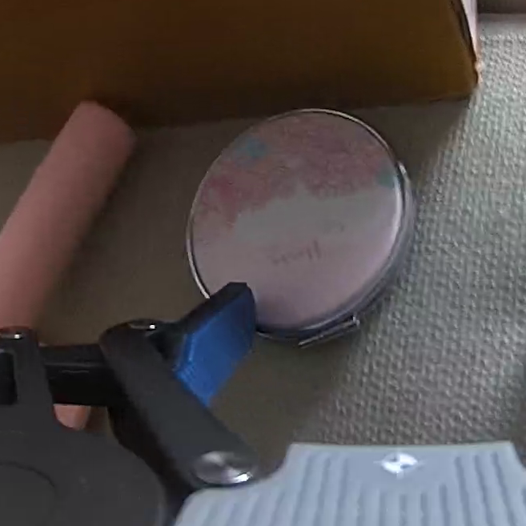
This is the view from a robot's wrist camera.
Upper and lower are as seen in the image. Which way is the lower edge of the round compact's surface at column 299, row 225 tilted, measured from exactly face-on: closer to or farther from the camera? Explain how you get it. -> Normal (right, down, forward): x=-0.43, y=-0.30, z=-0.85
Result: Closer.
